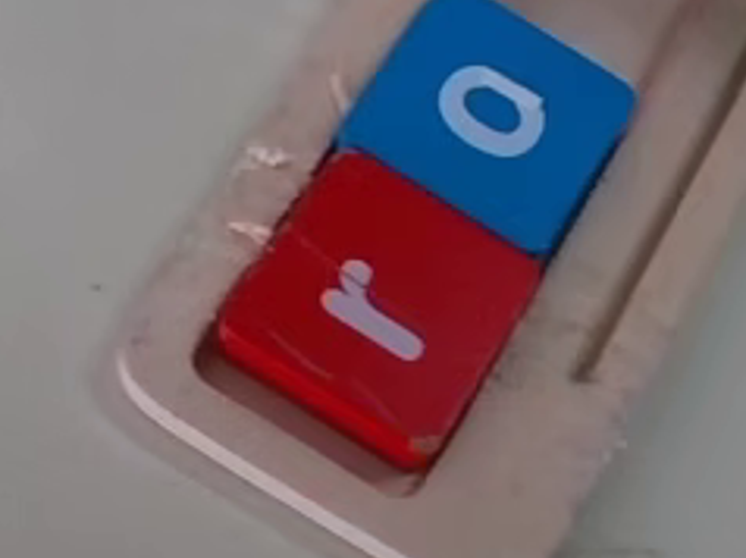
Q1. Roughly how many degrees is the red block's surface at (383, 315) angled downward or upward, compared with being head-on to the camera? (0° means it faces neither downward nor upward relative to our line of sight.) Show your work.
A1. Normal (right, down, forward): (0.20, -0.39, -0.90)
Result: up by 22°

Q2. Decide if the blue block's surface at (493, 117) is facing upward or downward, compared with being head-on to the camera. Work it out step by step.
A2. Normal (right, down, forward): (0.19, -0.43, -0.88)
Result: up

